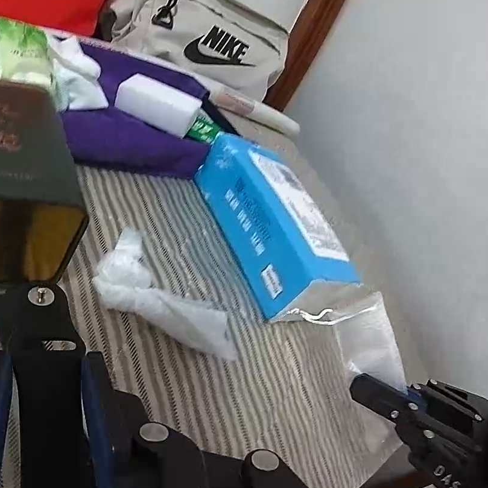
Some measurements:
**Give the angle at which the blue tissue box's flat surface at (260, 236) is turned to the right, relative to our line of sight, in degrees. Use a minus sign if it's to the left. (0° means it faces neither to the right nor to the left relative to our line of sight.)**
-43

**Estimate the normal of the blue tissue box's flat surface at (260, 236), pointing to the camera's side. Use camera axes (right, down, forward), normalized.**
(-0.71, -0.03, -0.70)

